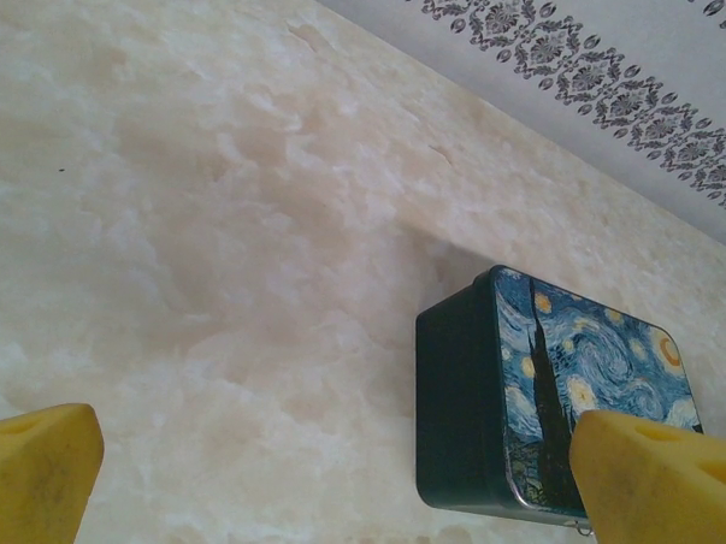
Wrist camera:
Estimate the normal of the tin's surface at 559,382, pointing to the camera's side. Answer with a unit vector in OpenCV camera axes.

[0.51, -0.41, -0.76]

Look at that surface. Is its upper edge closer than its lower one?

Nope

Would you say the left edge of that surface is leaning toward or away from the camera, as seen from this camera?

Toward

